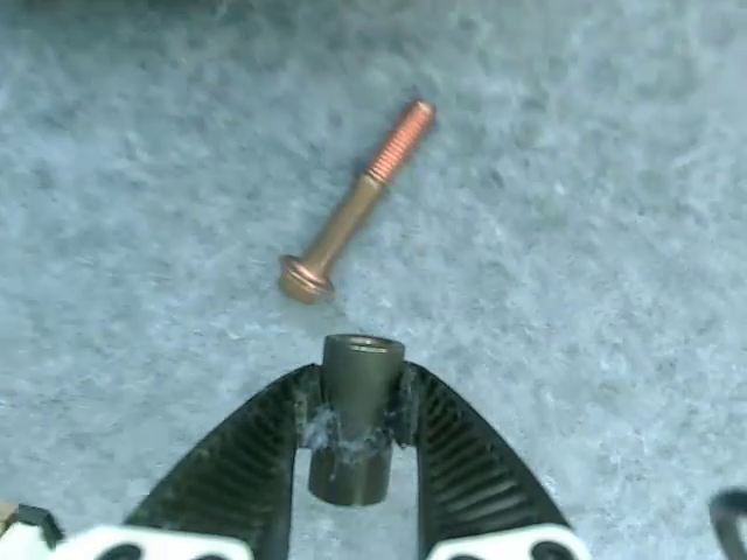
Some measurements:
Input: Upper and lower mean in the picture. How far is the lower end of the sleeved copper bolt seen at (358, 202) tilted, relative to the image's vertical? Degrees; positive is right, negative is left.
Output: -35
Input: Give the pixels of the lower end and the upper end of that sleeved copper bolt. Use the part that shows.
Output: (291, 297) and (428, 103)
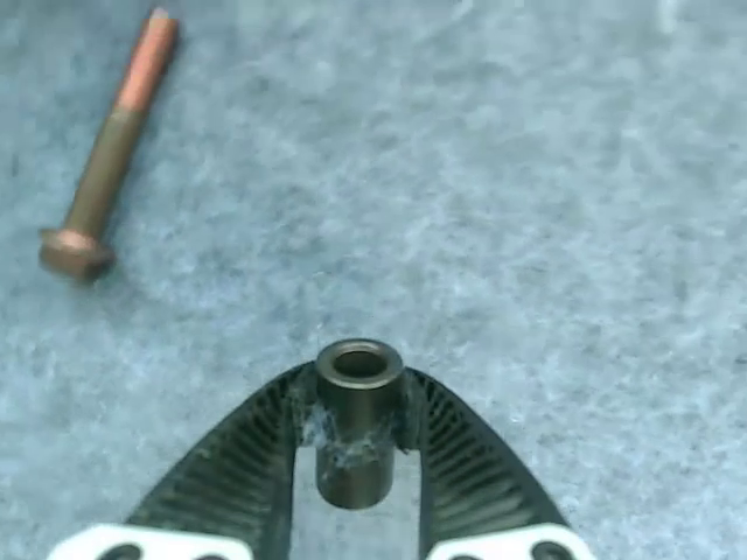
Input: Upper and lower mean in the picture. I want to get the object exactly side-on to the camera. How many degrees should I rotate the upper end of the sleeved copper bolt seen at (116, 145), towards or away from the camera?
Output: Turn it 1 deg away from the camera
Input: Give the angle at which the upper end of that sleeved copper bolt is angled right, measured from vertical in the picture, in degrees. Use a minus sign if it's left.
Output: 21
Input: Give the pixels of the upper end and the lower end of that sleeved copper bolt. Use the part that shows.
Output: (167, 12) and (66, 276)
